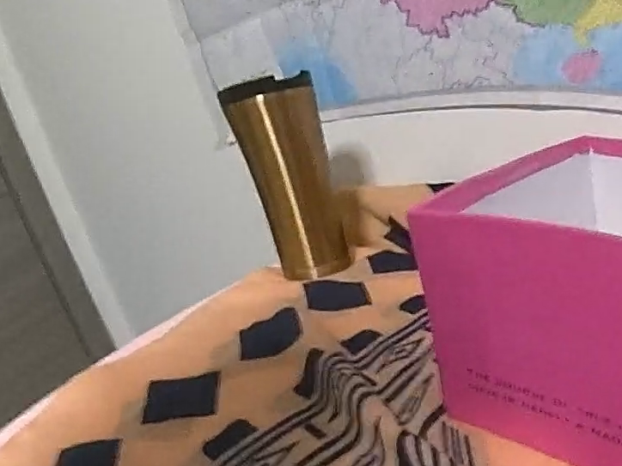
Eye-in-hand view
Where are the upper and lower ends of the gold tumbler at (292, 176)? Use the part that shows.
(265, 77) and (317, 277)
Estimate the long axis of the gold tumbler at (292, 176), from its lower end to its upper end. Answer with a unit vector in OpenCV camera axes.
x=-0.20, y=-0.94, z=-0.28
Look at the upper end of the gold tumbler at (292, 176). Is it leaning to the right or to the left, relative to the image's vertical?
Left
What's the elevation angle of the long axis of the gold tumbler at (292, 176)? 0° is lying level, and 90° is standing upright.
87°
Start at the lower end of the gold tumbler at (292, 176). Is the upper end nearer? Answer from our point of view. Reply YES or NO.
YES
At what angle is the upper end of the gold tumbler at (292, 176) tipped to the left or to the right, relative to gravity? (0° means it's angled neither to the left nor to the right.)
Right by 2°
